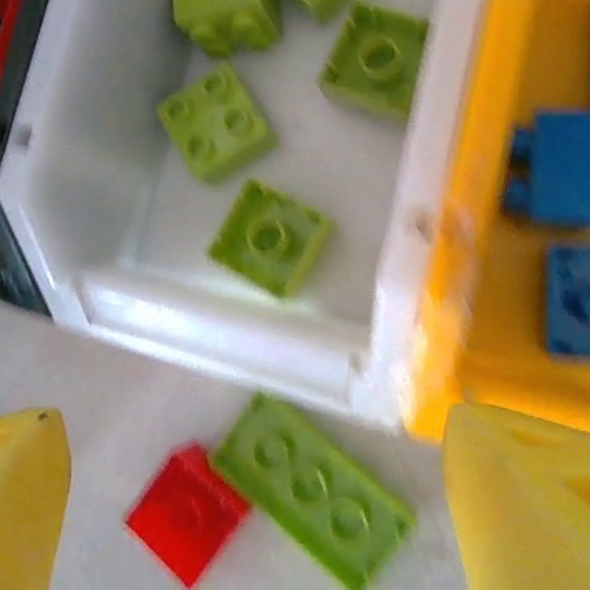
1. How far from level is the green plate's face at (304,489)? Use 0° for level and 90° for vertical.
4 degrees
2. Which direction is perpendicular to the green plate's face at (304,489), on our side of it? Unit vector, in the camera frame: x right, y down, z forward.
x=-0.21, y=-0.05, z=-0.98
